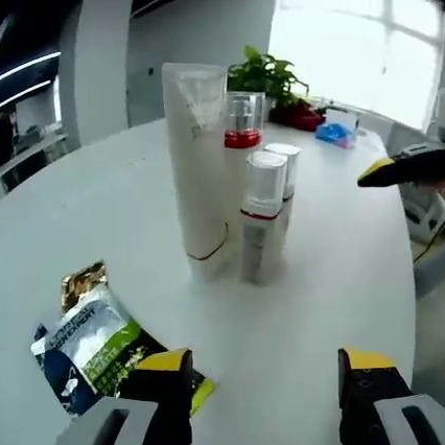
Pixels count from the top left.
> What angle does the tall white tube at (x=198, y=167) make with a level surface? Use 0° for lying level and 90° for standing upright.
89 degrees.
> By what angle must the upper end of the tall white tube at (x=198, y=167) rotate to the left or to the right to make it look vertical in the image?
Turn it to the right by 3 degrees.
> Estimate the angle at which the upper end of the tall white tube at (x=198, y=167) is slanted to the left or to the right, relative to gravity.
0 degrees.
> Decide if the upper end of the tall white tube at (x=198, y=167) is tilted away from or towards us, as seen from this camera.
Towards us.
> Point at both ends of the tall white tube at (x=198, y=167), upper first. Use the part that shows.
(x=198, y=59) and (x=208, y=277)
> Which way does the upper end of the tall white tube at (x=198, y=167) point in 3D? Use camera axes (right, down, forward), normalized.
x=-0.03, y=-0.82, z=-0.57
